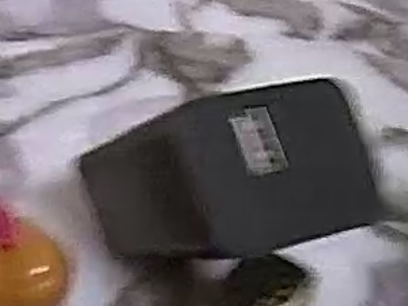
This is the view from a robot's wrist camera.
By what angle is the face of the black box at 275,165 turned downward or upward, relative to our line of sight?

13 degrees upward

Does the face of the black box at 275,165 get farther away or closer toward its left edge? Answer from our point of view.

closer

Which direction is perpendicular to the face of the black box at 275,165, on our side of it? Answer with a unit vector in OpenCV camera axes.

(0.49, -0.22, -0.84)

